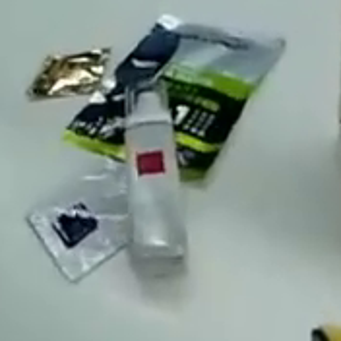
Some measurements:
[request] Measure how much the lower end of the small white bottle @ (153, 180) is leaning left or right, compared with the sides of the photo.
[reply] 6 deg right
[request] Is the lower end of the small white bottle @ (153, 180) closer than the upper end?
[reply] yes
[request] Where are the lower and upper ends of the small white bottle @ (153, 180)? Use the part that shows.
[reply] (163, 273) and (143, 87)
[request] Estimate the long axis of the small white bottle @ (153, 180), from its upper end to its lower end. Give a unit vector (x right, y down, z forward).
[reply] x=0.11, y=0.78, z=-0.62
